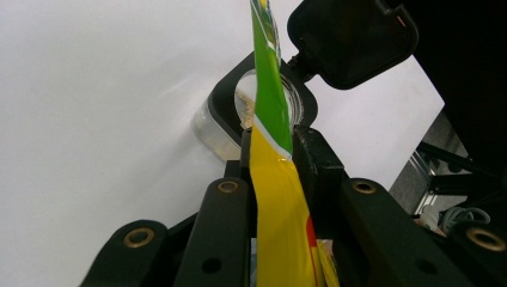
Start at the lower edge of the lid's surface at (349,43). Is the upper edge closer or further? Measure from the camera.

closer

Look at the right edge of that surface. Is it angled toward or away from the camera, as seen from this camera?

toward

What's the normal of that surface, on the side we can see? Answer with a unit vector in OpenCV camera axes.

[-0.56, 0.64, -0.53]

